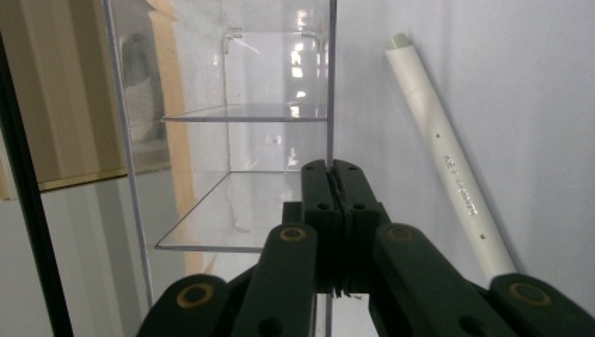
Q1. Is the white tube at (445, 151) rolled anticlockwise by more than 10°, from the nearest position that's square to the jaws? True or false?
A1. true

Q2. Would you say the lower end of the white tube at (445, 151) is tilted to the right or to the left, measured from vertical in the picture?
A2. right

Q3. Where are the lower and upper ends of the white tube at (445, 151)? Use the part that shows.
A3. (503, 277) and (392, 37)

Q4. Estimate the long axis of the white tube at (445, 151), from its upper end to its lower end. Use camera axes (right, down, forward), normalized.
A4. [0.39, 0.92, -0.07]

